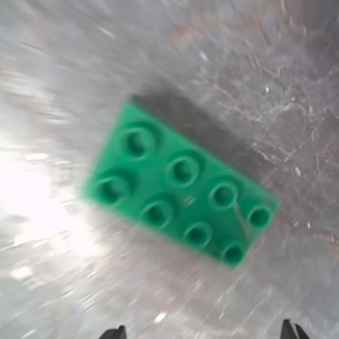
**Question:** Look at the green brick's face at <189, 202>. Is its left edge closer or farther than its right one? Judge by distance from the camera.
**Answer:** Closer.

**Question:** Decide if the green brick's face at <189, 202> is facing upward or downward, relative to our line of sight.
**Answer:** Downward.

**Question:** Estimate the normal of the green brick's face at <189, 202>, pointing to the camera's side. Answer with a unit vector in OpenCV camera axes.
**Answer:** x=0.15, y=0.20, z=-0.97

